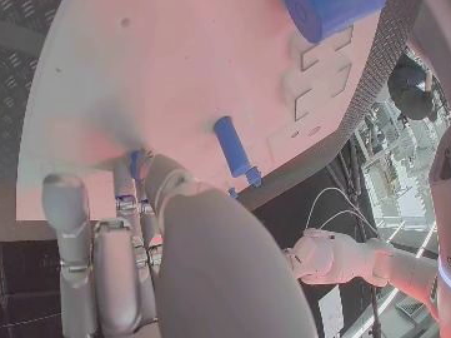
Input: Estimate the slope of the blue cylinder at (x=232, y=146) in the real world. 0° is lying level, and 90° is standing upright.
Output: 86 deg
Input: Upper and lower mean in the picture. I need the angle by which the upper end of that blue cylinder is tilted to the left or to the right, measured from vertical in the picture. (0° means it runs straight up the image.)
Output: left by 23 deg
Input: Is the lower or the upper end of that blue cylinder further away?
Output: upper
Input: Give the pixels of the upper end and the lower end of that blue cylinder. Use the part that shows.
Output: (x=220, y=119) and (x=243, y=174)
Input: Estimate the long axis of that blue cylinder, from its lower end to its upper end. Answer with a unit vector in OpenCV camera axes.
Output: [-0.39, -0.83, 0.40]
